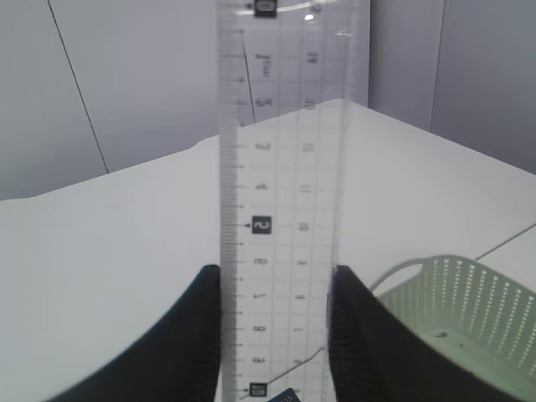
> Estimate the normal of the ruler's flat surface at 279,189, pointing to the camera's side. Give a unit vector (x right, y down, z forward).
(0.02, 0.27, -0.96)
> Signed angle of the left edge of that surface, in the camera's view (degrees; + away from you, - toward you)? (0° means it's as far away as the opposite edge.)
-3
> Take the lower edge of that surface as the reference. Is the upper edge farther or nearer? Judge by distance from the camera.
nearer
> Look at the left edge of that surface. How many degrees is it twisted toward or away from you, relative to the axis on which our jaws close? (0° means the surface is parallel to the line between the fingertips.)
2° toward
